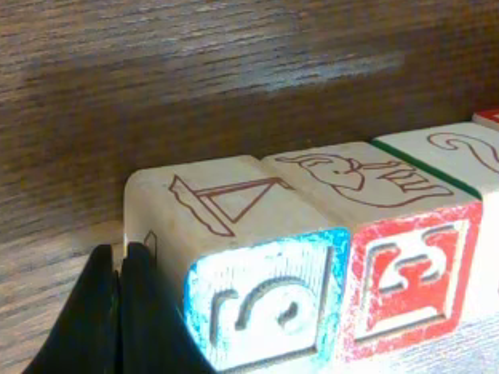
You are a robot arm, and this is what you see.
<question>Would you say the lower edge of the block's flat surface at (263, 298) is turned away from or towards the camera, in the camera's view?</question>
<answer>away</answer>
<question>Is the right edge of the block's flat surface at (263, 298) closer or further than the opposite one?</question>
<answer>further</answer>
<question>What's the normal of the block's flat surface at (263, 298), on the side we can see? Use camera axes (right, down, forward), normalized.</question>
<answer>(0.48, 0.39, -0.79)</answer>
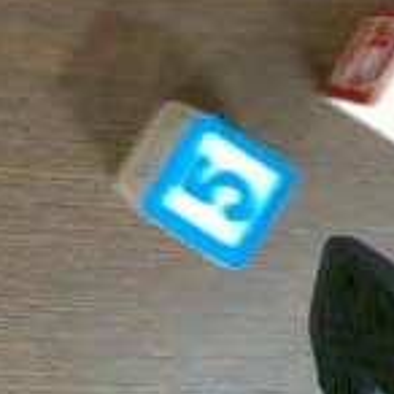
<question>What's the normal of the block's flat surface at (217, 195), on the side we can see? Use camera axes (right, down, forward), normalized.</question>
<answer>(0.28, 0.22, -0.94)</answer>
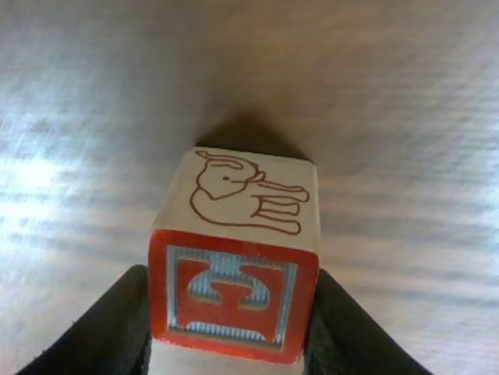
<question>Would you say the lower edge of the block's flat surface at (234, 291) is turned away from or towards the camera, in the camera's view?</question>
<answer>away</answer>
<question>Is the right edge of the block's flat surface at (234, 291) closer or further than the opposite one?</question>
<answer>closer</answer>
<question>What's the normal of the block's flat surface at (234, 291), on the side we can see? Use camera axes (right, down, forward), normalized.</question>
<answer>(-0.11, 0.45, -0.89)</answer>
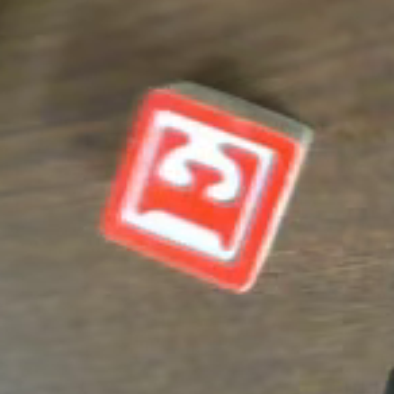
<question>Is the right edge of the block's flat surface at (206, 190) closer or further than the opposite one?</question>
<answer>closer</answer>
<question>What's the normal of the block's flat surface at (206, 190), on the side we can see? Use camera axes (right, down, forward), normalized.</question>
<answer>(-0.18, 0.17, -0.97)</answer>
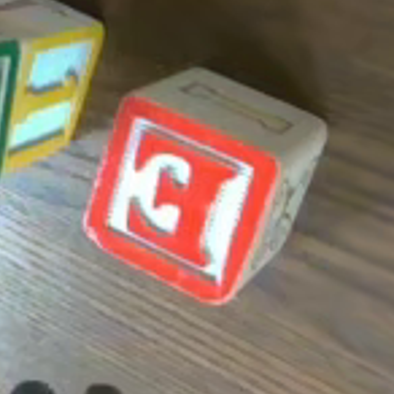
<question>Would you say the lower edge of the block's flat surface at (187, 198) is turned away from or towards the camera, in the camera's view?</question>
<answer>away</answer>
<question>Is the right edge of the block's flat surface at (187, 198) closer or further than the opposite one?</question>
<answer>closer</answer>
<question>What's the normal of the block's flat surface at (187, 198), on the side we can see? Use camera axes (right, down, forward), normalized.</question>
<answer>(-0.39, 0.26, -0.89)</answer>
